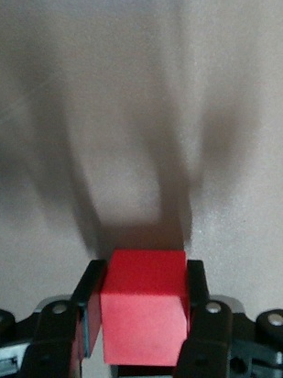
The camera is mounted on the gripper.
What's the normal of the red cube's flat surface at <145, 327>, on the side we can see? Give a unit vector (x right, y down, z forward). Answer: [-0.11, 0.23, -0.97]
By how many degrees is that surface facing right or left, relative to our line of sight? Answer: 6 deg left
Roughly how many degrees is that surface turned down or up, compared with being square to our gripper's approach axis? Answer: 4 deg down
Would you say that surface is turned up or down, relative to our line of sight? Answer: down
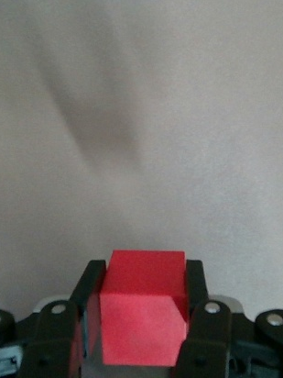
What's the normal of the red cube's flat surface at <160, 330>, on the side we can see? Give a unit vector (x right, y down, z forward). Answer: [-0.17, 0.31, -0.94]
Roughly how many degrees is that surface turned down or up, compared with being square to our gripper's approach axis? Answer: 9 deg down
